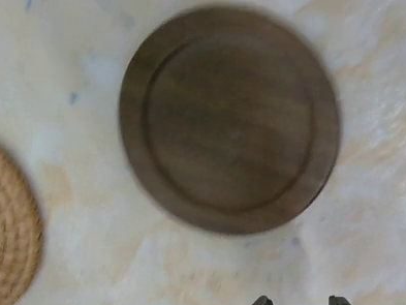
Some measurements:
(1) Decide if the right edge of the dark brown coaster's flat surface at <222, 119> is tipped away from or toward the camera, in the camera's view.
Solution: Toward.
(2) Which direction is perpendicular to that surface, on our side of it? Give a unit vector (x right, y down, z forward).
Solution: [-0.24, 0.06, -0.97]
